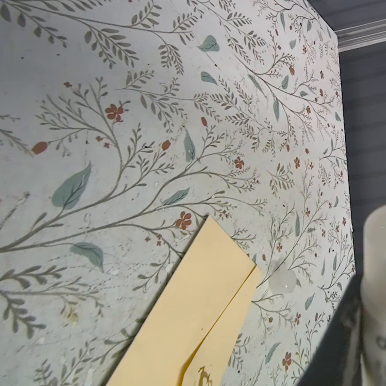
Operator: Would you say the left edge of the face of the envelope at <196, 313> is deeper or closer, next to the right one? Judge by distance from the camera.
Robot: closer
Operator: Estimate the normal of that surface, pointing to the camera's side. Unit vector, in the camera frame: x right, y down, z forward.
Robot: (0.70, -0.08, -0.71)
